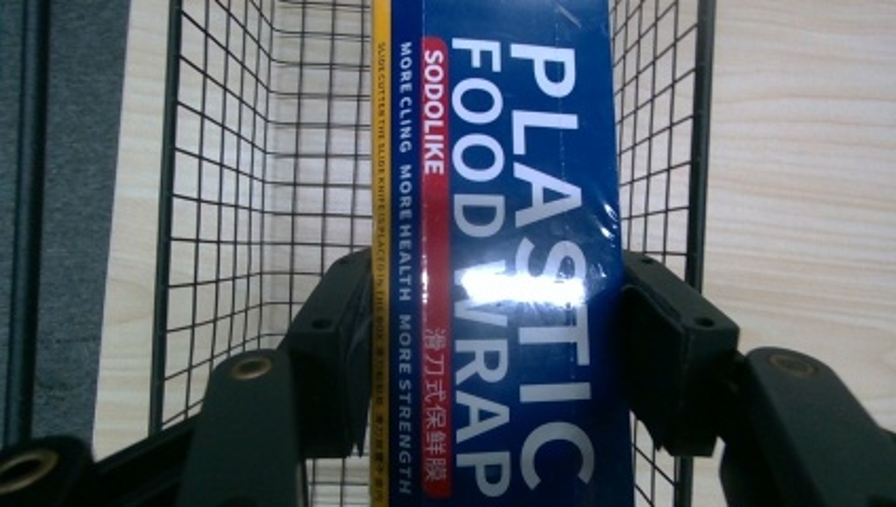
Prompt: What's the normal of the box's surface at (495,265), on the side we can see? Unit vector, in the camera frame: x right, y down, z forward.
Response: (0.13, -0.10, -0.99)

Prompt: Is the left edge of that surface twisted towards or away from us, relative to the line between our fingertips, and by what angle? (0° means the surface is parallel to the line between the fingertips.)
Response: Towards us by 7°.

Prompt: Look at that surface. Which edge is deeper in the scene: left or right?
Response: The right edge.

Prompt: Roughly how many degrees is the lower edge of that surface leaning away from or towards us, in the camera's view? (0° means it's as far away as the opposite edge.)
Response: Towards us by 5°.

